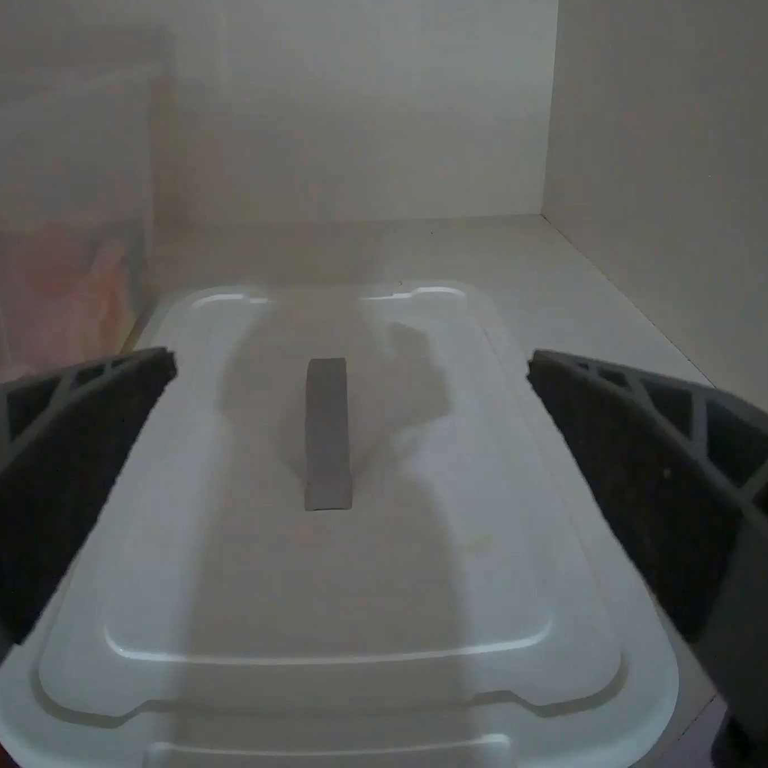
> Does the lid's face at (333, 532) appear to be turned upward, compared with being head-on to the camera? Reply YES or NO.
YES
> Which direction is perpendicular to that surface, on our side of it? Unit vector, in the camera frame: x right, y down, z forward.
x=0.01, y=-0.79, z=-0.61
